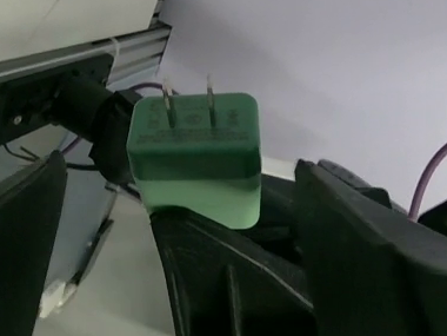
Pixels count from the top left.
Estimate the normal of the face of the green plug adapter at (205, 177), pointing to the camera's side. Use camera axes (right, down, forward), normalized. (-0.01, 0.76, -0.64)
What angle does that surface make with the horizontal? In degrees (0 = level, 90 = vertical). 65 degrees
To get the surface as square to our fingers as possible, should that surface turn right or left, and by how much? turn it 2 degrees right
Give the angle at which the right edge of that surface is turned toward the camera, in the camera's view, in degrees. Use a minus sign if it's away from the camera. 3
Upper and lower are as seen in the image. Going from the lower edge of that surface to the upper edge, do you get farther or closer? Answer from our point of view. closer
